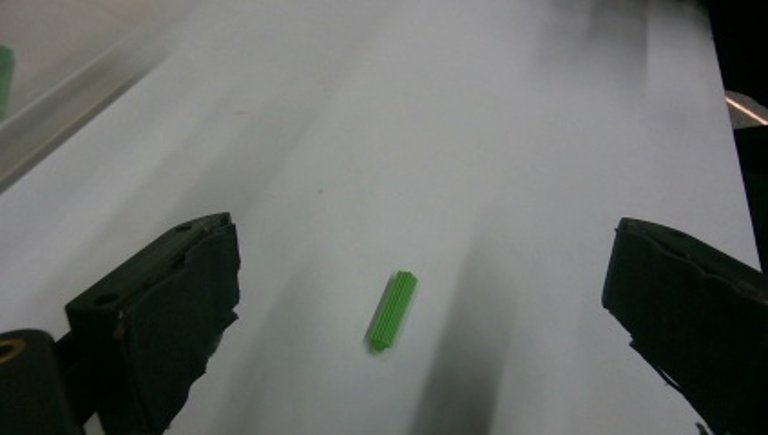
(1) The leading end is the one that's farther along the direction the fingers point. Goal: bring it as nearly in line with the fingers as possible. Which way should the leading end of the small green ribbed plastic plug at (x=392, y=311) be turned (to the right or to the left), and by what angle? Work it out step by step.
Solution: Ends: upper (x=408, y=272); lower (x=376, y=351)
Axis, lower to upper (right, down, forward): [0.36, -0.73, 0.58]
Fingers: [0.00, -0.30, 0.95]
Result: Turn it 25 degrees to the left.
